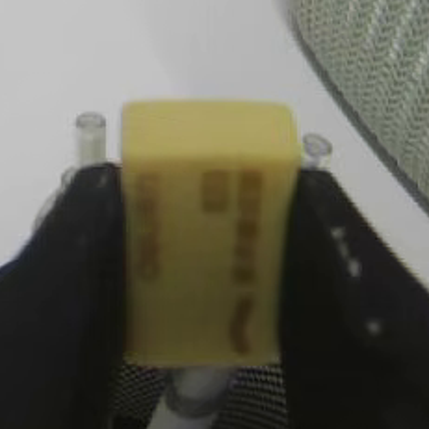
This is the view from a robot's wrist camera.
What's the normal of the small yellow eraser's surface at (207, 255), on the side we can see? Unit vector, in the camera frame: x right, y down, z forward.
x=0.06, y=0.59, z=-0.81
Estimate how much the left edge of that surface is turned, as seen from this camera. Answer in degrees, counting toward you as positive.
4
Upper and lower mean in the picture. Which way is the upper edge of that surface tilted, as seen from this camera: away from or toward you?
toward
